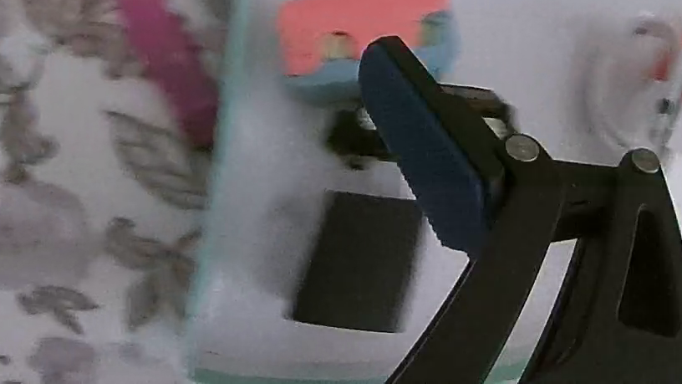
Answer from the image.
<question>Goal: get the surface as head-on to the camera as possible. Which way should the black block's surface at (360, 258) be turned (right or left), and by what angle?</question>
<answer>Turn it left by 6°</answer>
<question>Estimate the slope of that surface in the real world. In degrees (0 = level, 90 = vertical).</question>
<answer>3°</answer>
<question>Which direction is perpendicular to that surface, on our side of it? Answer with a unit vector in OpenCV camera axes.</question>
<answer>[0.06, 0.01, -1.00]</answer>
